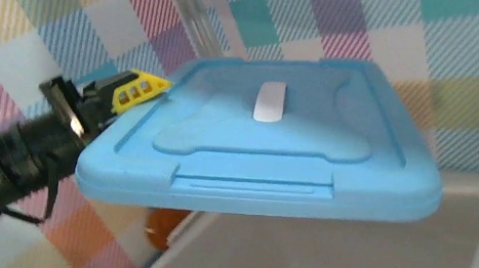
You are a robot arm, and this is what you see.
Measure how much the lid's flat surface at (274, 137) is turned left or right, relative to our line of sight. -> Left by 1 deg
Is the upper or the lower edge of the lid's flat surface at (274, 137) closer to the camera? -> The lower edge
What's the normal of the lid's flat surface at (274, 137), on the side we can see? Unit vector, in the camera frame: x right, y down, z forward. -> [-0.05, -0.91, -0.41]
